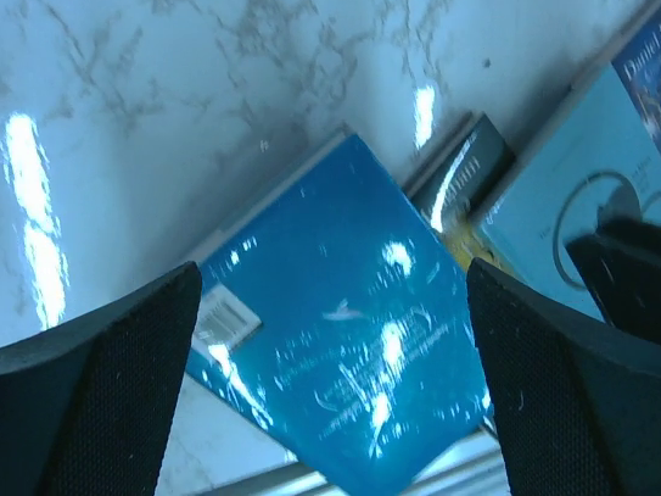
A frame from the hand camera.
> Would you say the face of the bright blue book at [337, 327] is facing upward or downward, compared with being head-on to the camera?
downward
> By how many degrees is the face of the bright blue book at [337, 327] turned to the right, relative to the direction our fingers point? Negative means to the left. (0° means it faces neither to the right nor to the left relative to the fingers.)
18
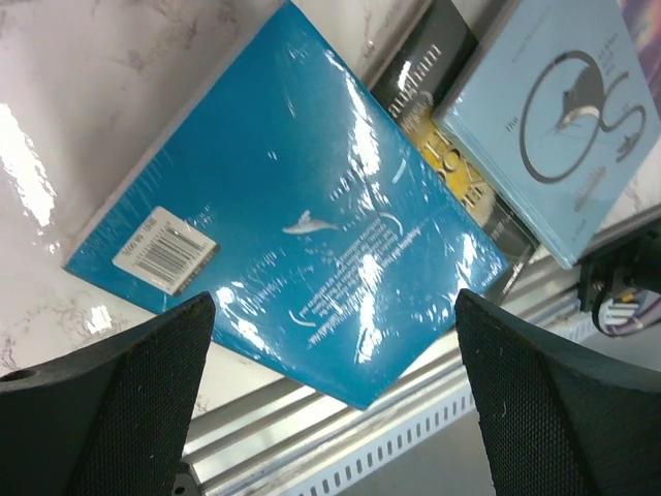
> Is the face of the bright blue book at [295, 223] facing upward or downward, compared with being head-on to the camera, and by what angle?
24° downward
